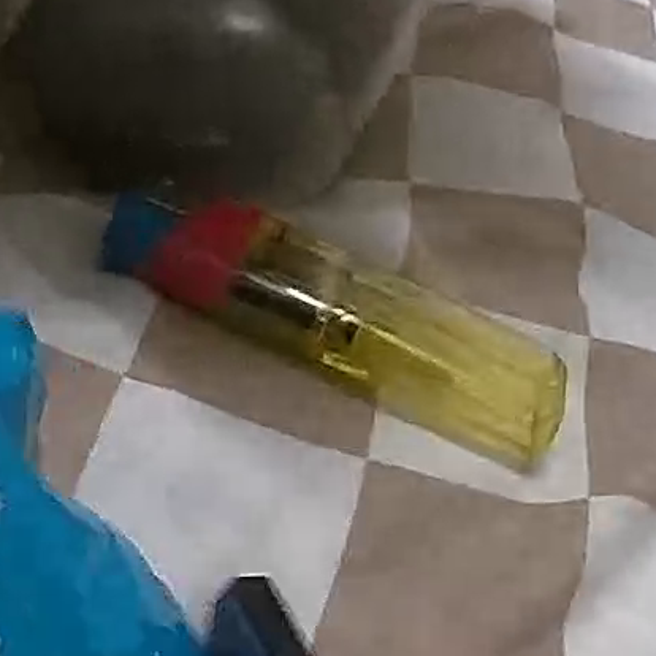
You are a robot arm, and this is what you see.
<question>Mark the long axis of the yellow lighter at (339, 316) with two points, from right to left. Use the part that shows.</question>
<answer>(561, 430) and (112, 208)</answer>
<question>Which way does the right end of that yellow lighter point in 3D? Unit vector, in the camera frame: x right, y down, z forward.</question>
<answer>x=0.90, y=0.43, z=0.11</answer>
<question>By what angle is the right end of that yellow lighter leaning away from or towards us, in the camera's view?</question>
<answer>away by 7 degrees</answer>
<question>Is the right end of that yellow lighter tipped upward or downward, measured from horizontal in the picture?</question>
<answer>down</answer>
